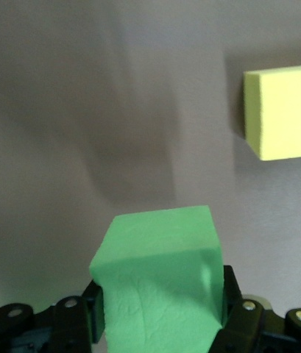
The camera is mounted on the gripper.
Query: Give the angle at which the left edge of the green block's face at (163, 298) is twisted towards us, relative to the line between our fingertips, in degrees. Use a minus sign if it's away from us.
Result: 2
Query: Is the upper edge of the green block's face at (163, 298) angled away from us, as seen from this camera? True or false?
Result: false
